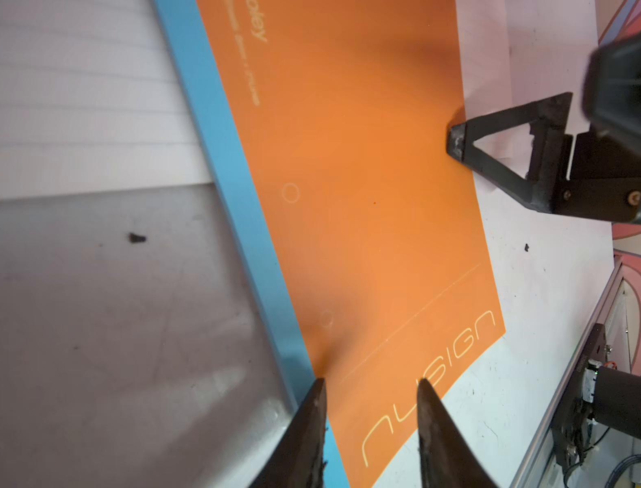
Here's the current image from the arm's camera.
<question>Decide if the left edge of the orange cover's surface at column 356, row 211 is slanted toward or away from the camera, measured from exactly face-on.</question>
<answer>Toward.</answer>
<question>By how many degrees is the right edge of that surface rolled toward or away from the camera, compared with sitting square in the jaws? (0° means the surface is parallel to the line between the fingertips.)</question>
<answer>Away by 40°.</answer>
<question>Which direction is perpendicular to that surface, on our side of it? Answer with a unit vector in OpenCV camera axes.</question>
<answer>x=0.50, y=0.05, z=-0.87</answer>
